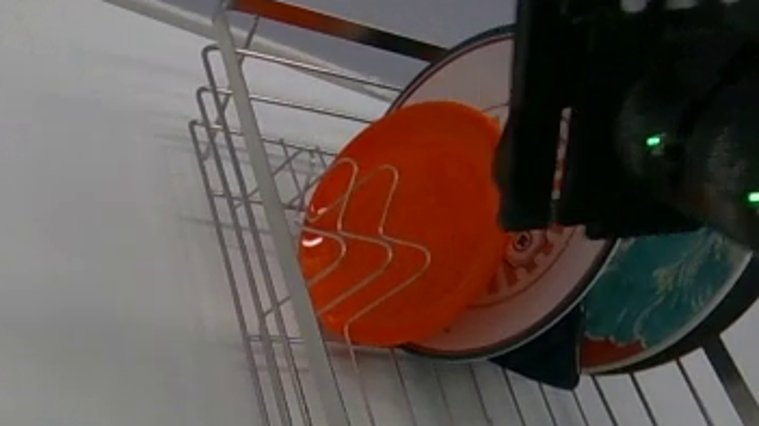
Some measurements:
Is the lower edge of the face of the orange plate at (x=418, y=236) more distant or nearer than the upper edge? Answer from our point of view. Nearer.
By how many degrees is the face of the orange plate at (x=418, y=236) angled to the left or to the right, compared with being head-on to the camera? To the left by 31°.
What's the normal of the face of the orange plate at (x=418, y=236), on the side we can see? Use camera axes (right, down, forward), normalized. (-0.52, -0.32, -0.79)
